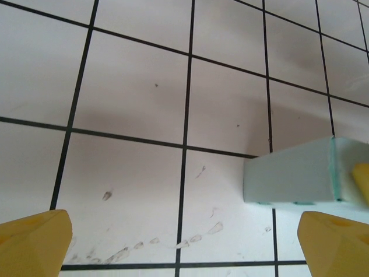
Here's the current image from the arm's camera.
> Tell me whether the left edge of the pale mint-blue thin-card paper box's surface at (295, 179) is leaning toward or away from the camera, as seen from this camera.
Away from the camera.
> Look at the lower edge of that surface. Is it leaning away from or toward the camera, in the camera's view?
Toward the camera.
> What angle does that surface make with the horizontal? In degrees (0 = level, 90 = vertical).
87°.
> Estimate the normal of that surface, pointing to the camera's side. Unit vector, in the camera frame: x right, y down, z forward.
x=-0.95, y=-0.19, z=-0.26
